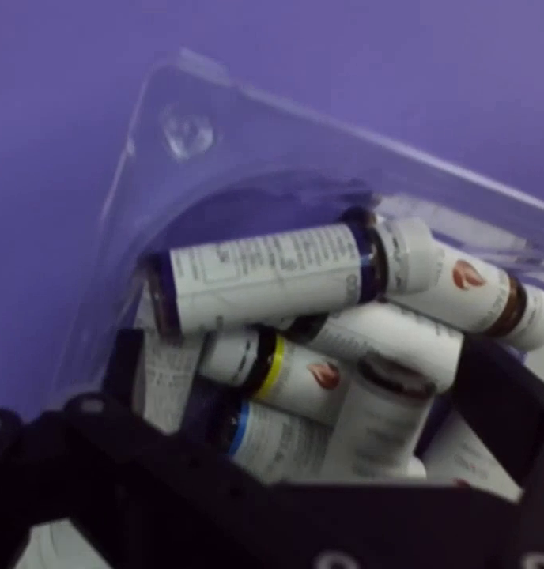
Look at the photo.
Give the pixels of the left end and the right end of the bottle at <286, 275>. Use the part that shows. <149, 301> and <434, 247>
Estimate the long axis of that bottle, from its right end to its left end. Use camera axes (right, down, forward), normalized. x=-0.97, y=0.19, z=-0.17
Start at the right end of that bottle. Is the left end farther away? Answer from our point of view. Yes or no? no
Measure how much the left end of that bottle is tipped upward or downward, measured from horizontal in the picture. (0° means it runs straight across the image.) 11° downward
